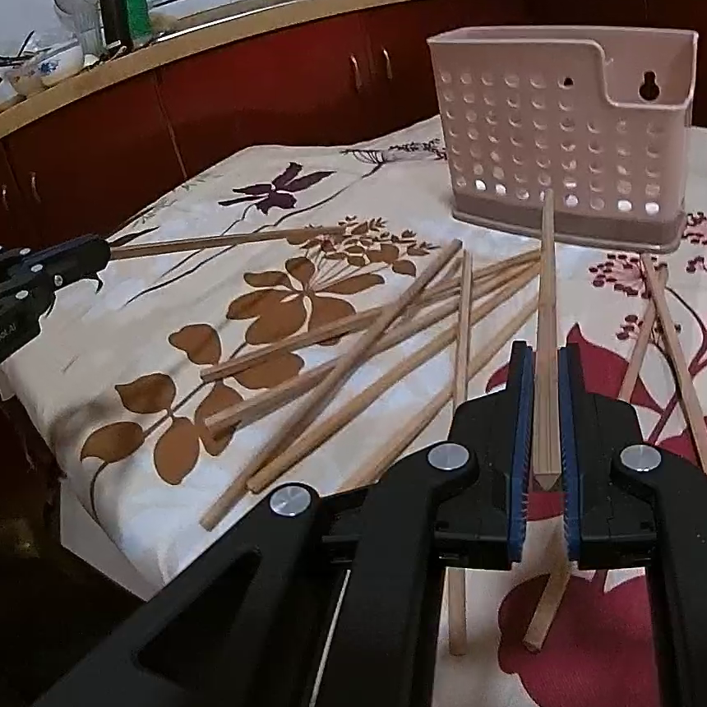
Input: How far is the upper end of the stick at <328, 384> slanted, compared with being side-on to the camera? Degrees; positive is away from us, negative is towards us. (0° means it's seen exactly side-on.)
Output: 22
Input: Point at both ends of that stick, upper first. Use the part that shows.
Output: <459, 241> and <205, 528>
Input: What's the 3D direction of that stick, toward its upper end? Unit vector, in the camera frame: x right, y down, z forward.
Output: [0.62, -0.67, 0.40]
